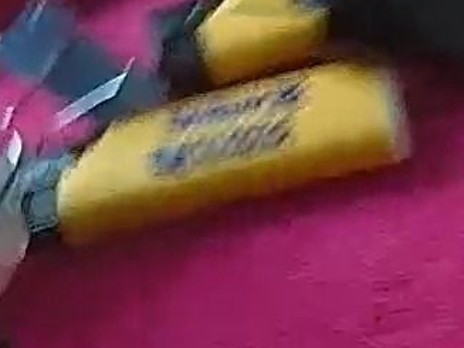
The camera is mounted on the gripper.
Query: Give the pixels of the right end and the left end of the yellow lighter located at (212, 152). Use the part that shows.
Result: (401, 96) and (25, 218)
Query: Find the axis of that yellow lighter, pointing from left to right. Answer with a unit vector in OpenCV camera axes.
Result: [0.94, -0.30, -0.15]
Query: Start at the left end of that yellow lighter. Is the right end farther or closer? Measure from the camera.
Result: Closer.
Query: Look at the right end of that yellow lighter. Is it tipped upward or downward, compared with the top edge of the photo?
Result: Upward.
